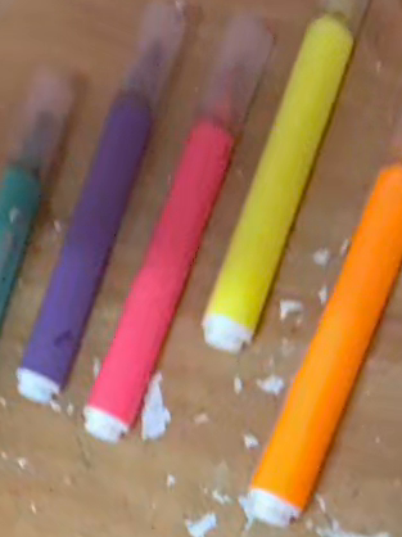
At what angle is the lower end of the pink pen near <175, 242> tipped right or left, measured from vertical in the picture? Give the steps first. Ends: lower <101, 439>; upper <258, 17>
Result: 20° left
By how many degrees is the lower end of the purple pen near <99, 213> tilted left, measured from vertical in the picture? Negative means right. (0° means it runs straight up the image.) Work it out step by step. Ends: lower <36, 401>; upper <170, 1>
Result: 19
